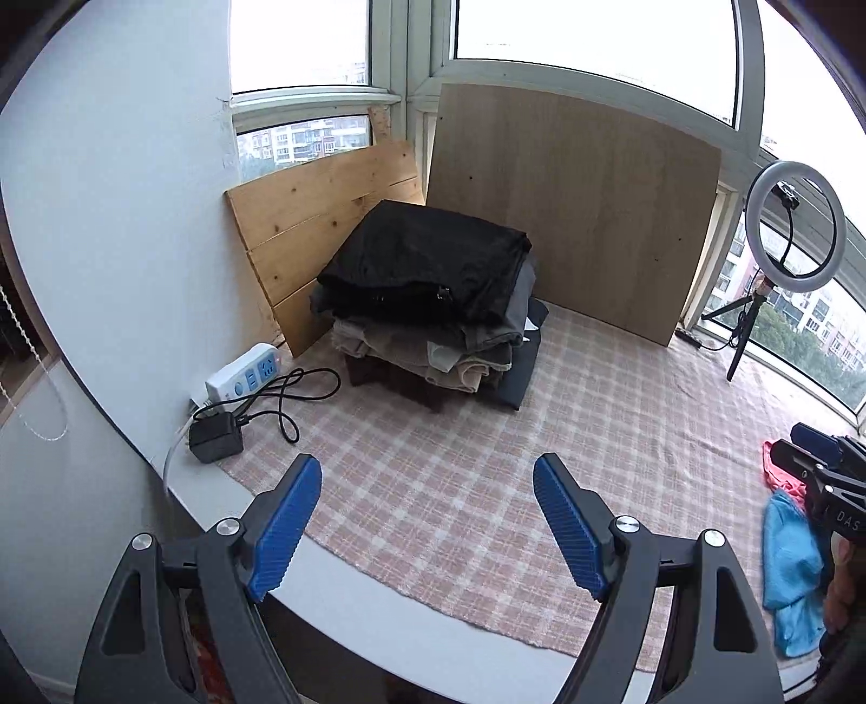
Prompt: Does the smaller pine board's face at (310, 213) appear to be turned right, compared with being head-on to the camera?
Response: Yes

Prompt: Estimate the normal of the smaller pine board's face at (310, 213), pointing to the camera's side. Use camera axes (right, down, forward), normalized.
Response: x=0.86, y=0.13, z=-0.49

